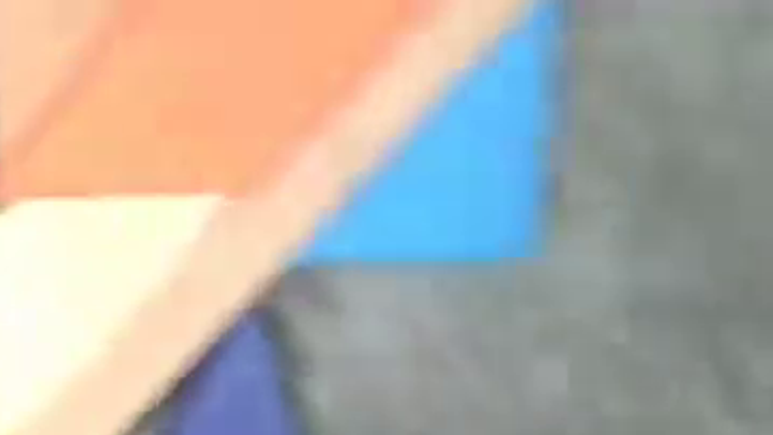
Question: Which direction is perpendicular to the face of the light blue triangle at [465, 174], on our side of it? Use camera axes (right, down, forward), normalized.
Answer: x=0.31, y=0.04, z=-0.95

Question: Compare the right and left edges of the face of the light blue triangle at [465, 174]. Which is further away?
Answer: the right edge

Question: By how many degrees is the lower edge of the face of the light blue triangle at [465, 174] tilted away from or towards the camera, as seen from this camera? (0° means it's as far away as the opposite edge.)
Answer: 0°

